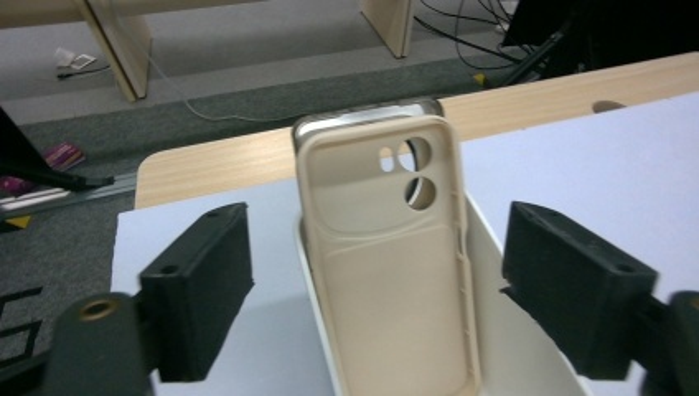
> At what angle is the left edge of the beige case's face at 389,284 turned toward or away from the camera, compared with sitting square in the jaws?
12° toward.
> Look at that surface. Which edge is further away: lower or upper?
Lower.
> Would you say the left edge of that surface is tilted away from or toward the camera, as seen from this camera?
Toward.
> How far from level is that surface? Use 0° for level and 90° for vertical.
49°.
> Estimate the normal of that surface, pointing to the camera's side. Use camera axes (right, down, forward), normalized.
[0.22, 0.15, -0.96]
